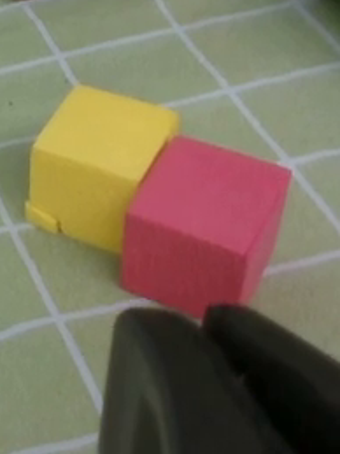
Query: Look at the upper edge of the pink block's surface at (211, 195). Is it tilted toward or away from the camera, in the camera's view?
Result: away
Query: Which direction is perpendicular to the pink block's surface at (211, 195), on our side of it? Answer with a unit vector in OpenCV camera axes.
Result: (0.10, -0.66, -0.74)
